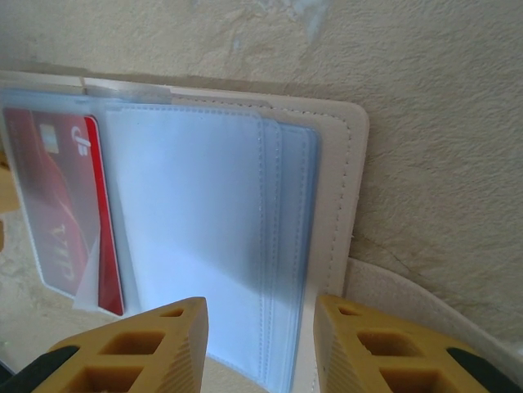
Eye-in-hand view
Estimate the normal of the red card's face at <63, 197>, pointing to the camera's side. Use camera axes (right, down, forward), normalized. [-0.45, 0.30, -0.84]
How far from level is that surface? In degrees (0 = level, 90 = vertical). 2°
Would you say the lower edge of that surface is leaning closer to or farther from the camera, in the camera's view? Farther
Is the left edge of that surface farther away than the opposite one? Yes
